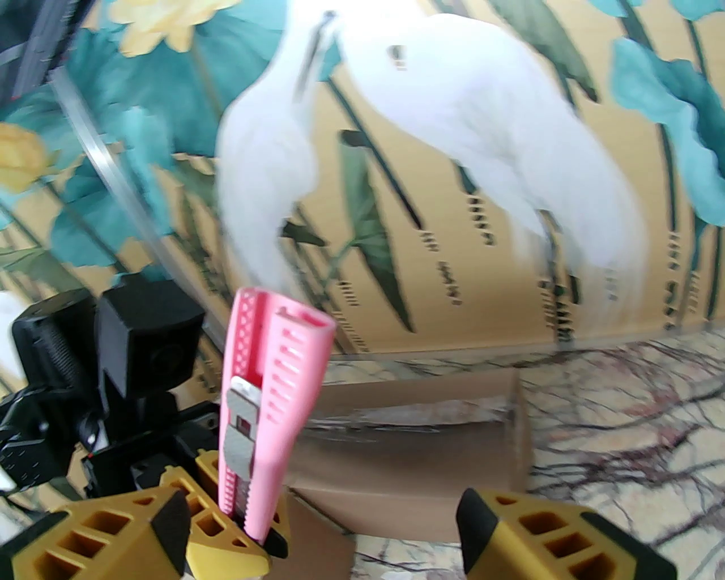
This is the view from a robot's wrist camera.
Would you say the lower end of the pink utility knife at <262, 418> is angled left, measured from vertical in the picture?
yep
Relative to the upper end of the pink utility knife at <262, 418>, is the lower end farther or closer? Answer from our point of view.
farther
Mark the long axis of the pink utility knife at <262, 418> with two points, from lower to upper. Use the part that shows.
<238, 538> and <290, 295>
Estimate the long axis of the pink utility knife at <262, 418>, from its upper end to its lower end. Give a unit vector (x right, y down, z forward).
x=-0.28, y=0.91, z=0.31
